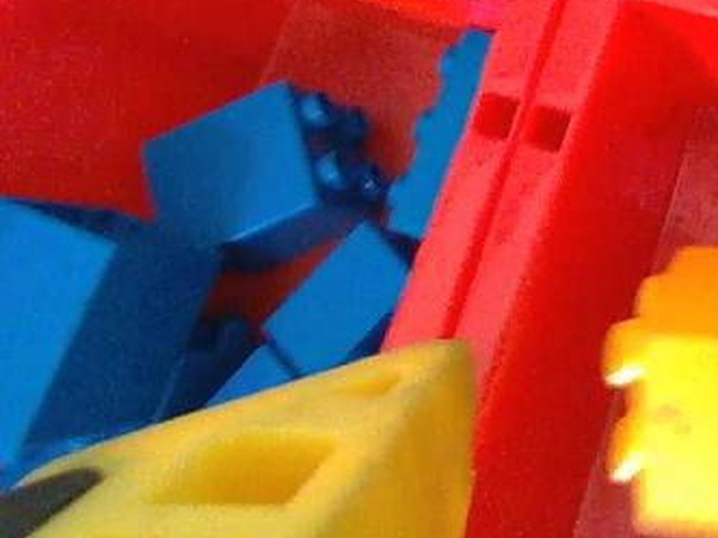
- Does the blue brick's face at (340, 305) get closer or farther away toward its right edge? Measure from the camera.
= Closer
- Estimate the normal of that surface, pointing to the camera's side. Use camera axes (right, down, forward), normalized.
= [-0.47, -0.02, -0.88]
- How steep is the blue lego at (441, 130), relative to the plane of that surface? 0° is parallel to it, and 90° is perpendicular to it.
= 2°
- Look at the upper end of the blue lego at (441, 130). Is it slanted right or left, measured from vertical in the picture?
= Right
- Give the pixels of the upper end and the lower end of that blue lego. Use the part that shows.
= (480, 30) and (400, 234)
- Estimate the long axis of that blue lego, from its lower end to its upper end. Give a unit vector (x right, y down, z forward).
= [0.33, -0.94, -0.13]
